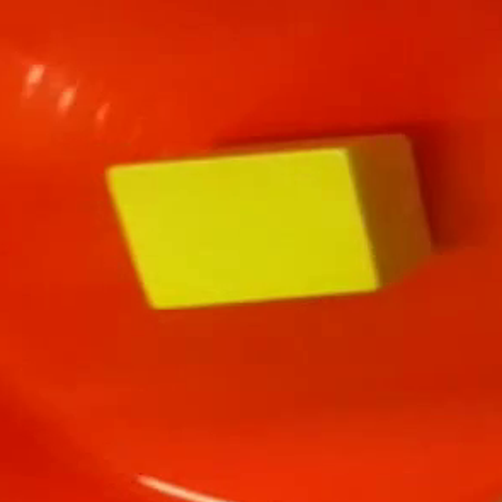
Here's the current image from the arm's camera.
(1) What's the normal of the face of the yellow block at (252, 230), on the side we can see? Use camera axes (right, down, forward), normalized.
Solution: x=-0.30, y=0.42, z=-0.85
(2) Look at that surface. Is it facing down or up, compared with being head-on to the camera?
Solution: Down.
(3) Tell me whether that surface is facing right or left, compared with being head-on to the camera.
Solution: Left.
